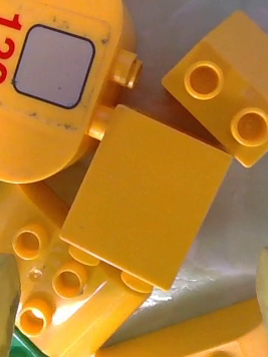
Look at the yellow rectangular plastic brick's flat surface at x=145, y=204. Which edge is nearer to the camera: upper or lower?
upper
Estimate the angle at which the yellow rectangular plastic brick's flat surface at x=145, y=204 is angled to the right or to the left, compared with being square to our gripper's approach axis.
6° left
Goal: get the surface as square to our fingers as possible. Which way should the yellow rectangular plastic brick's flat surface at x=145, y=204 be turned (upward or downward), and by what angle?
turn it 25° down
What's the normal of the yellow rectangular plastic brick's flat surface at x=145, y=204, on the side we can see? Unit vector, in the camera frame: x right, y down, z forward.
[-0.09, 0.15, -0.98]
